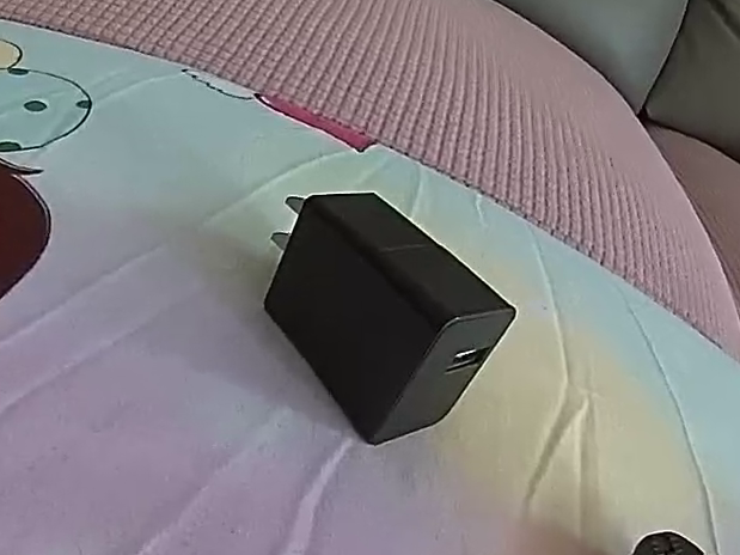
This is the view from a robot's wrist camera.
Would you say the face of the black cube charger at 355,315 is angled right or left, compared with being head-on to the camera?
left
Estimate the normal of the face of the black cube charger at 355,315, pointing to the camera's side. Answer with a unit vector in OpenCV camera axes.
x=-0.68, y=0.05, z=-0.73
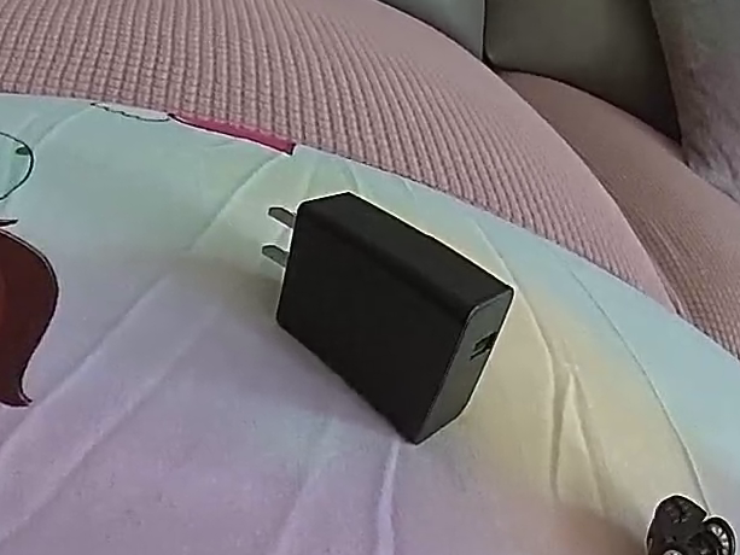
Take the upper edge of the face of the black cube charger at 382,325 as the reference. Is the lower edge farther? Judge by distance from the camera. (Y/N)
Y
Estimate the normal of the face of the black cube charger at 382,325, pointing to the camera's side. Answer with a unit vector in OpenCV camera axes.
x=-0.54, y=0.16, z=-0.83
